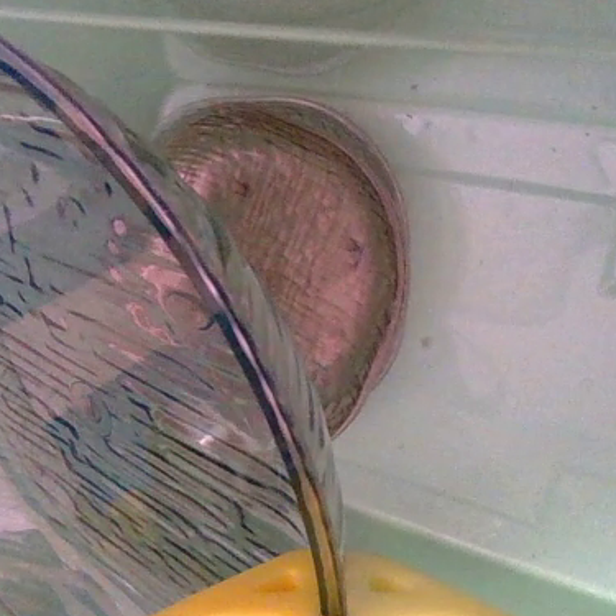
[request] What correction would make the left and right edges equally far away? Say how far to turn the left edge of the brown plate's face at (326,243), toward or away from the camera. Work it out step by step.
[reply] Normal (right, down, forward): [-0.51, 0.22, -0.83]
Result: turn it toward the camera by 30 degrees
